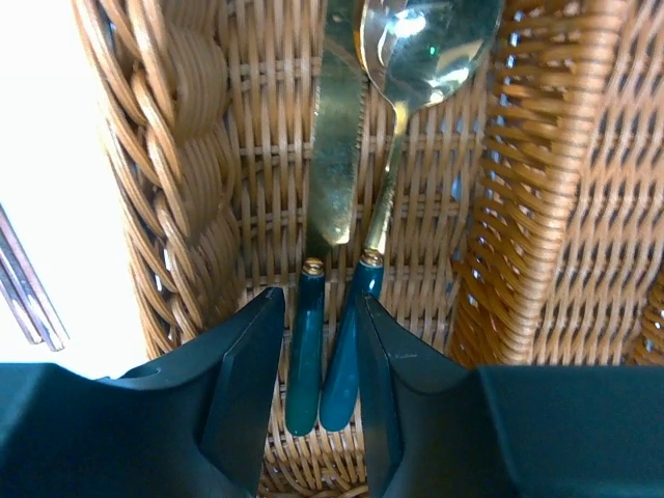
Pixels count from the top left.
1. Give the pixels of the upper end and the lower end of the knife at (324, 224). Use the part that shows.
(356, 1) and (293, 435)
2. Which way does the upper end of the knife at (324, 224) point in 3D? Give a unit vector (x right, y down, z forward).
[0.14, -0.94, -0.29]
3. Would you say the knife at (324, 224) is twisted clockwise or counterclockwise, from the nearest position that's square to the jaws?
CW.
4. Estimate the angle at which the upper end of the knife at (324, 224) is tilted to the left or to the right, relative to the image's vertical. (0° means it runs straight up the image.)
8 deg right.
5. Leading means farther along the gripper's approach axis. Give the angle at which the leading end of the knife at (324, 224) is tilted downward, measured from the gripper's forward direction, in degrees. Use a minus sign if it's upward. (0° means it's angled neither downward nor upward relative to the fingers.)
-57
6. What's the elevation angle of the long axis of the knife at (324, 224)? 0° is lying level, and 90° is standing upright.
6 deg.
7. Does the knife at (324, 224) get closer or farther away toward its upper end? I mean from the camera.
Closer.
